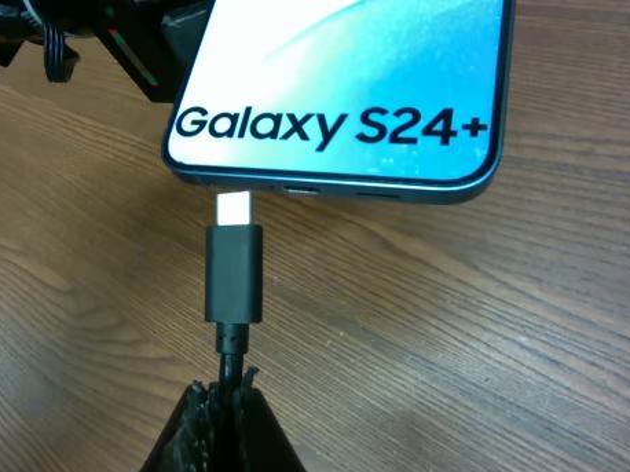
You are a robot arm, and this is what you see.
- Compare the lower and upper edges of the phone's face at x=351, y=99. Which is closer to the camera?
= the lower edge
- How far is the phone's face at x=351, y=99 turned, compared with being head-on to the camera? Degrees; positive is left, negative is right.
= 7
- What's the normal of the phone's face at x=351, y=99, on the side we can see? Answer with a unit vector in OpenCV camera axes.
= [-0.14, -0.36, -0.92]
